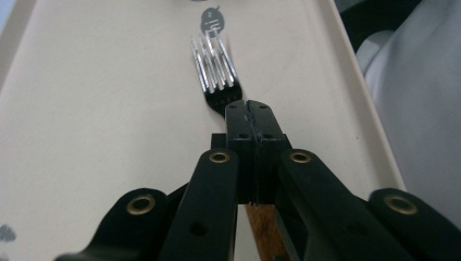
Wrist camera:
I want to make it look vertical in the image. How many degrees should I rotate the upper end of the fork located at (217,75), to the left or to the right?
Turn it 15 degrees right

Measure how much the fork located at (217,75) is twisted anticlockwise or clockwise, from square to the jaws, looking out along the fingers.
18 degrees anticlockwise

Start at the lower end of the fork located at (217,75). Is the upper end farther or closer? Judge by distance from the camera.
Farther

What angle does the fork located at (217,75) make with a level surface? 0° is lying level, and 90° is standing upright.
0 degrees

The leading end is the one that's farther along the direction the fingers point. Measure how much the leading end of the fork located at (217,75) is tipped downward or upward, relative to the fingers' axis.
47 degrees up

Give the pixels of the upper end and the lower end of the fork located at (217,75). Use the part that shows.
(206,32) and (228,115)

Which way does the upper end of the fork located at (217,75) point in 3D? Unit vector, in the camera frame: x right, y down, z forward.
(-0.23, -0.88, 0.42)

